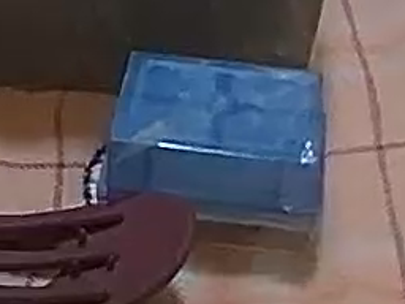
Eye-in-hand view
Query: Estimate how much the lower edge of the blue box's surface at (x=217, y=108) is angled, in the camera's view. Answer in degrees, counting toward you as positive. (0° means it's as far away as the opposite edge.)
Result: 47
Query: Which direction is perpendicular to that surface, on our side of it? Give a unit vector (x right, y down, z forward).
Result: [0.05, -0.70, -0.72]
